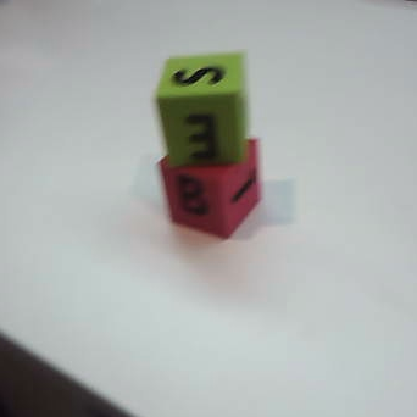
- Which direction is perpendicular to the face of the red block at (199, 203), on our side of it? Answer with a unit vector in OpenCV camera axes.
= (-0.50, 0.57, -0.65)
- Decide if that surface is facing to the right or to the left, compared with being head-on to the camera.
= To the left
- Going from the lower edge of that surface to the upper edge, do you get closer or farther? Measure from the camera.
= Closer
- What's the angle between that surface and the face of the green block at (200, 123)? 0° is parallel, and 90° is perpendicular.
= 26°
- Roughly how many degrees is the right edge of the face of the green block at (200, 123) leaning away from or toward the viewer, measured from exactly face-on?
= Toward the viewer by 6°
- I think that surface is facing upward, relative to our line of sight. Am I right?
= No
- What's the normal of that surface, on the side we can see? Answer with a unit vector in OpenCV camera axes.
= (-0.07, 0.67, -0.74)
